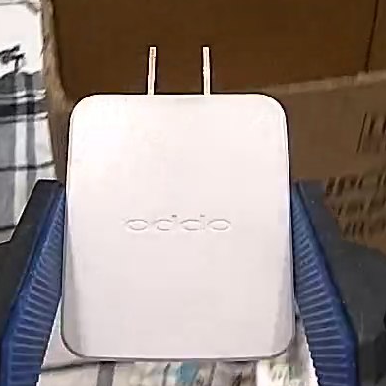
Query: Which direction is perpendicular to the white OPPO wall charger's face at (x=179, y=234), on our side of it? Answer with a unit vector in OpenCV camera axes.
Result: [0.04, -0.21, -0.98]
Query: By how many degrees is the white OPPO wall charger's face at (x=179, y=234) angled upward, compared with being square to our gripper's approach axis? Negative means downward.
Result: 42
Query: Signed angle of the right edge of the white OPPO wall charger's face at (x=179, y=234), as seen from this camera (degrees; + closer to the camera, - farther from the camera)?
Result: -1
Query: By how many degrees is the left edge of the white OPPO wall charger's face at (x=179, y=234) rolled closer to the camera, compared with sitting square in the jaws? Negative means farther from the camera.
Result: 0
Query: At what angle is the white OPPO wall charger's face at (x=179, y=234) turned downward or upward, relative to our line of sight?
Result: 8° up
